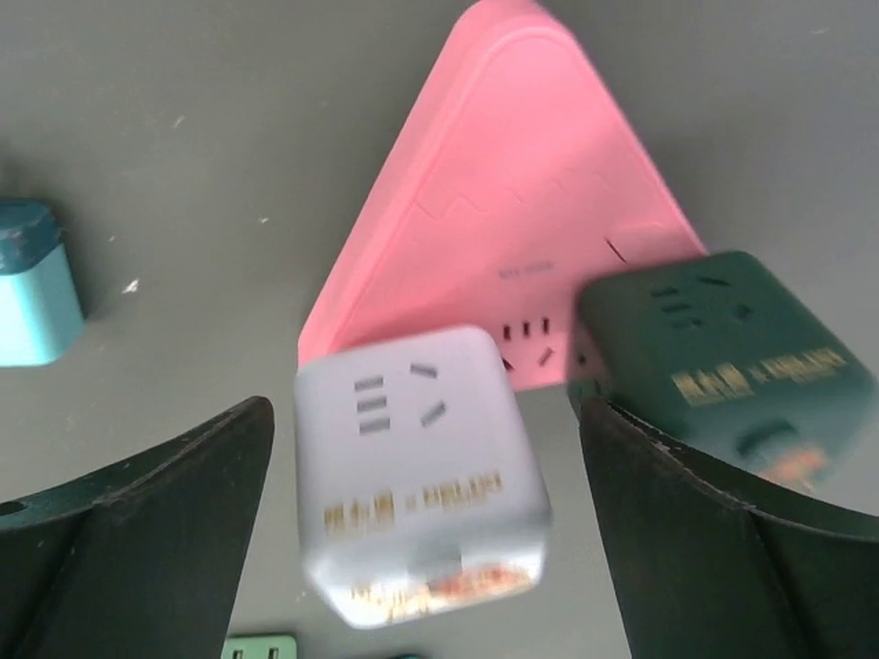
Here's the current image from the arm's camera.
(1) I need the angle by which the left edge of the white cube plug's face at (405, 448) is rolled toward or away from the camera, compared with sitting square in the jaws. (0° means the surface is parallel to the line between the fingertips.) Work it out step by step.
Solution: Normal (right, down, forward): x=-0.07, y=-0.63, z=-0.78
Line between the fingertips: x=1.00, y=0.01, z=0.01
Result: 5 degrees away
